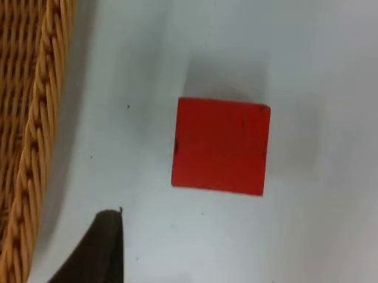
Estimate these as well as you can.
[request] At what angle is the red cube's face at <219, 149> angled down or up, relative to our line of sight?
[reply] 3° down
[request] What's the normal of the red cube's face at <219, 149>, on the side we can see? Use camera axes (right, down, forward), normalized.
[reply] x=-0.03, y=0.04, z=-1.00
